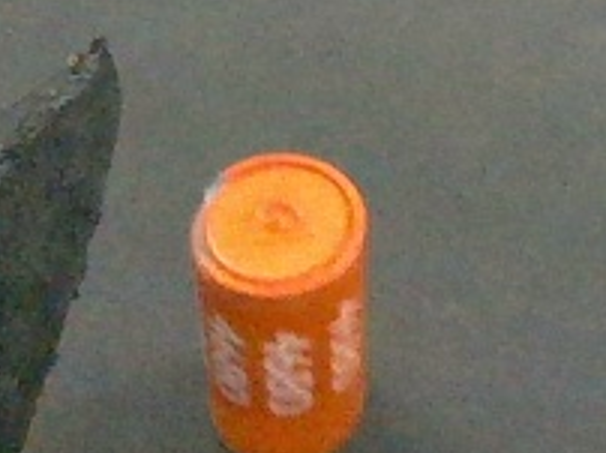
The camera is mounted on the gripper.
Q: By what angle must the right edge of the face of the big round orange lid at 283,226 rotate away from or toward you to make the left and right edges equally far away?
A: turn it away from me by 2°
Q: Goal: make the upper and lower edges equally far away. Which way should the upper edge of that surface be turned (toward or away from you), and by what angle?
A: turn it toward me by 41°
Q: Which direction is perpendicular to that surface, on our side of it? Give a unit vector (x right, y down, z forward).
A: x=-0.02, y=-0.65, z=-0.76
